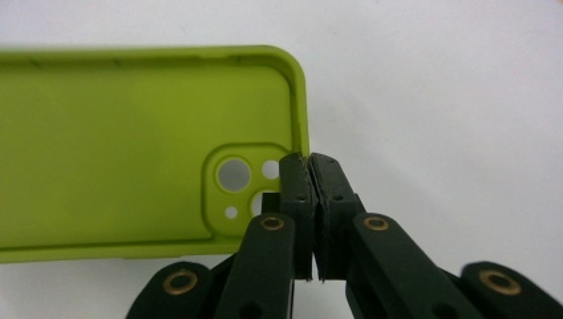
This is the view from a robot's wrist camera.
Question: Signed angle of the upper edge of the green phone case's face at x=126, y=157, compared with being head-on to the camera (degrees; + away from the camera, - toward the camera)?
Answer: 5

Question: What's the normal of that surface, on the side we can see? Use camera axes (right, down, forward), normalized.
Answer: (0.01, -0.07, -1.00)

